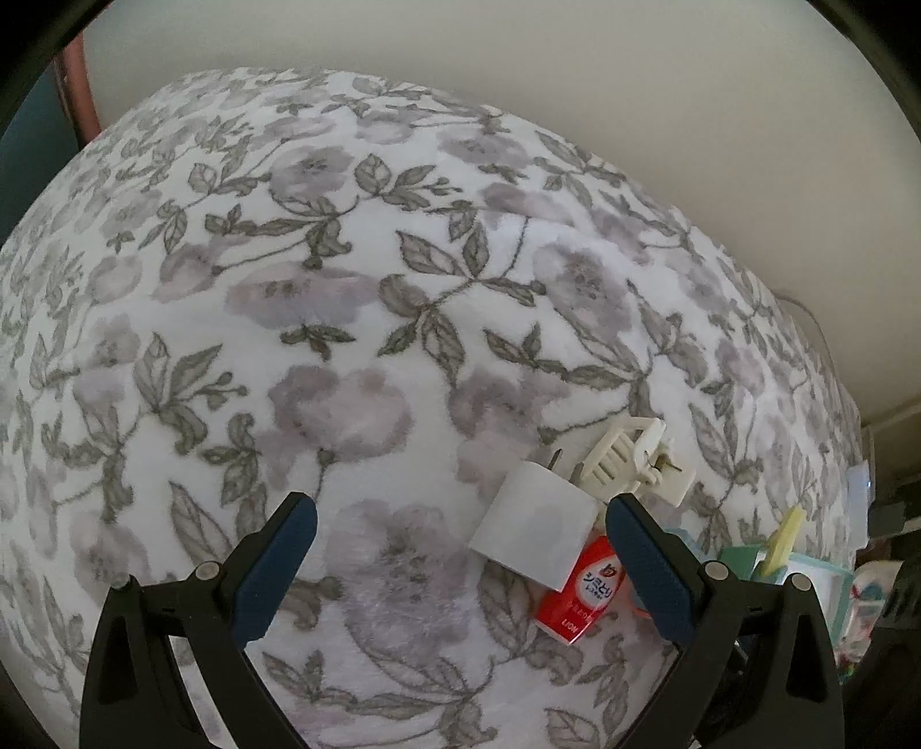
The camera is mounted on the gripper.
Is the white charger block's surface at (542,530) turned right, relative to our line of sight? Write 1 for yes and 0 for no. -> 1
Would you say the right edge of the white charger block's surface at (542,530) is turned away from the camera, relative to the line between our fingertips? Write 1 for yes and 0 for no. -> 1
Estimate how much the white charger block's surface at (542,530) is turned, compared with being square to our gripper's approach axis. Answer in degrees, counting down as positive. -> -35
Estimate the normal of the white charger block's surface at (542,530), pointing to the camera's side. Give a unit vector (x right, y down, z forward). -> [0.20, -0.38, -0.90]
